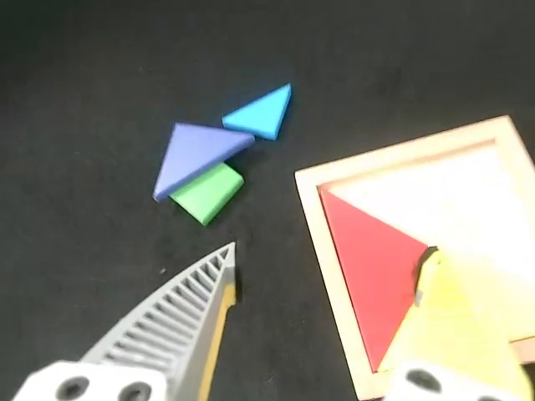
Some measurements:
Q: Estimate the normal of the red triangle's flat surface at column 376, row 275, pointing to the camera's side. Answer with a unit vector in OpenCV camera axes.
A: [-0.12, -0.27, -0.95]
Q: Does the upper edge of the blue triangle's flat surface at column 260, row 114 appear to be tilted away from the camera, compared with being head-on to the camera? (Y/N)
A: Y
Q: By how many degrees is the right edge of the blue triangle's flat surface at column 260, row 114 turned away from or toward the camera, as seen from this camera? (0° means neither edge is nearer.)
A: Toward by 8 deg.
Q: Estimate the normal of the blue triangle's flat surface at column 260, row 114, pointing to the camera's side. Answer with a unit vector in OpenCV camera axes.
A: [-0.10, -0.28, -0.95]
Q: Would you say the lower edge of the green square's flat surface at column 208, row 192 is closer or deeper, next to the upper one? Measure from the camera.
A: Closer.
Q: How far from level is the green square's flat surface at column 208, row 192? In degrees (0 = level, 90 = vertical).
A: 1 deg.
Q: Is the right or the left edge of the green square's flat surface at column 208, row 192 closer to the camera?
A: Right.
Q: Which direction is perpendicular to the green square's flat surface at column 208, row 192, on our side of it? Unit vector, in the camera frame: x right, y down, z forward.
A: [-0.10, -0.27, -0.96]
